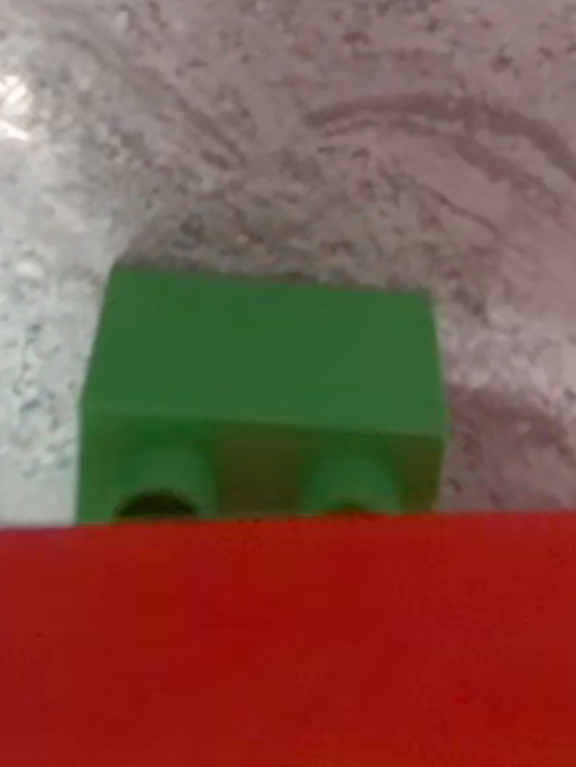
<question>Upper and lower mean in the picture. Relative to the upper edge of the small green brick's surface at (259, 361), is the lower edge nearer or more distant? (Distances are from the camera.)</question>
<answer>Nearer.</answer>
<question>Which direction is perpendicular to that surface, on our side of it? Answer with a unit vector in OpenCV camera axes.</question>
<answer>[0.09, -0.74, -0.67]</answer>
